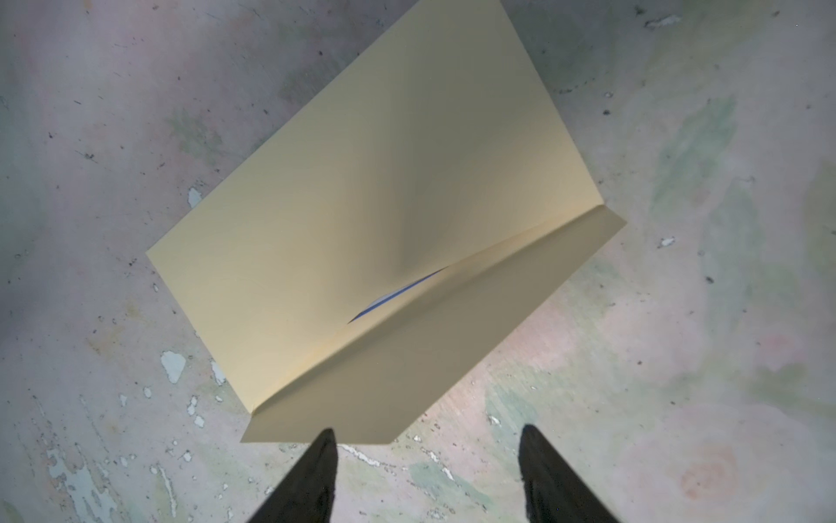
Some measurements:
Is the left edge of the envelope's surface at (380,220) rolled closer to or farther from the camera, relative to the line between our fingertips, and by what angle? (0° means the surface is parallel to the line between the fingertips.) Farther from the camera by 11°
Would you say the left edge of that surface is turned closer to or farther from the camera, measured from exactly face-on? Farther from the camera
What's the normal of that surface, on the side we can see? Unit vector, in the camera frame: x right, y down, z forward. x=-0.20, y=0.13, z=-0.97
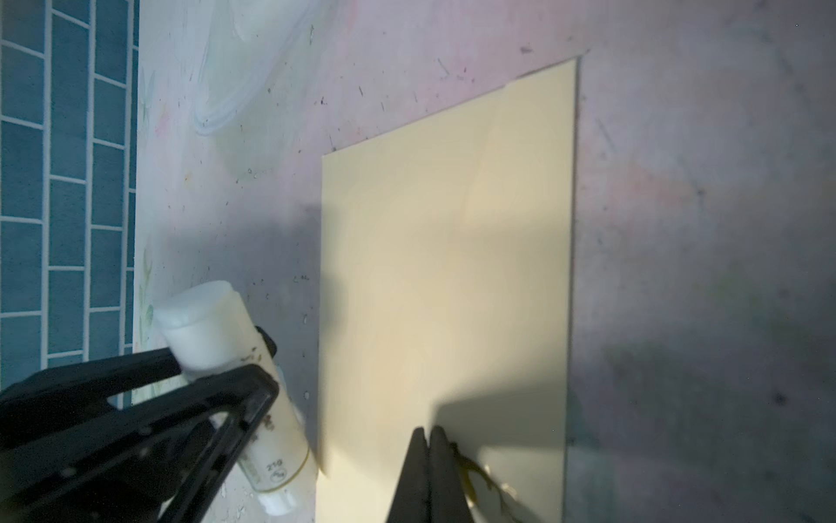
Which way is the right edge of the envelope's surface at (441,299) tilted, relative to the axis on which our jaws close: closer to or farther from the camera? Closer to the camera
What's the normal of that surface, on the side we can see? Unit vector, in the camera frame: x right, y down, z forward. x=-0.63, y=-0.04, z=-0.77
